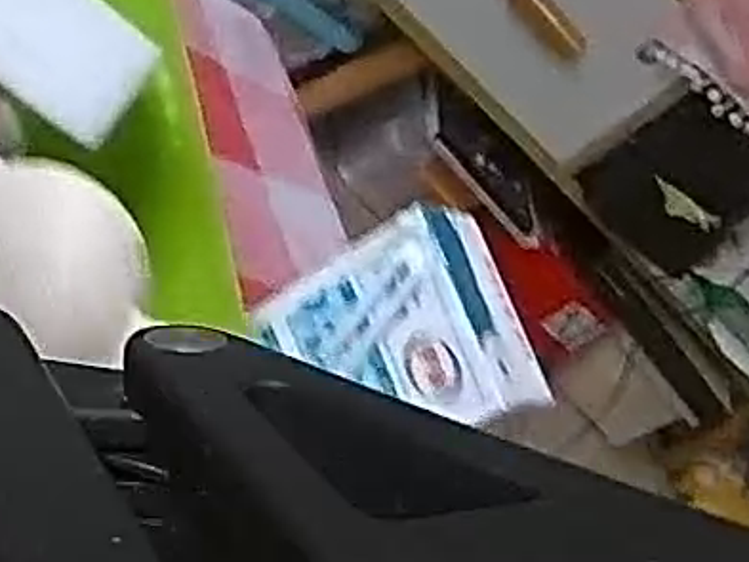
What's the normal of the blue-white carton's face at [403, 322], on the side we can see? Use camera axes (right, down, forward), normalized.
x=-0.44, y=-0.02, z=-0.90

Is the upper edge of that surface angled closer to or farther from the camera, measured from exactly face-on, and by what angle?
0°.

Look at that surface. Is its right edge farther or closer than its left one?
Closer.

